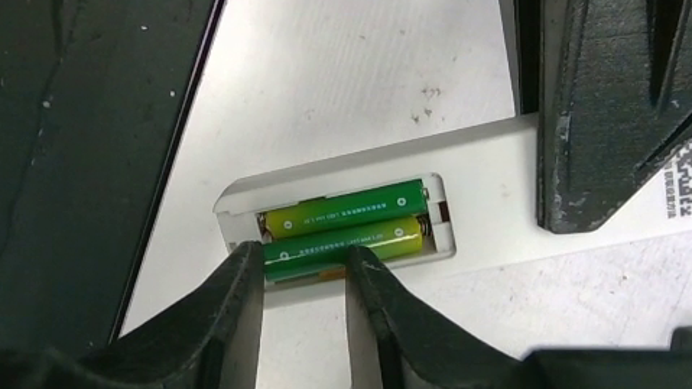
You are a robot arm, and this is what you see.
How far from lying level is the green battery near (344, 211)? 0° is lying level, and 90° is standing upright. 17 degrees
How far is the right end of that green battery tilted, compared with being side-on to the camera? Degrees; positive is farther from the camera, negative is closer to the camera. -10
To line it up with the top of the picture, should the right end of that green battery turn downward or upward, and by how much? turn it 11 degrees down
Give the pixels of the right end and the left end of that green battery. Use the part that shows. (425, 196) and (263, 226)
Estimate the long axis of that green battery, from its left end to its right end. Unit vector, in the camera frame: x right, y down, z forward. x=0.97, y=-0.19, z=-0.16
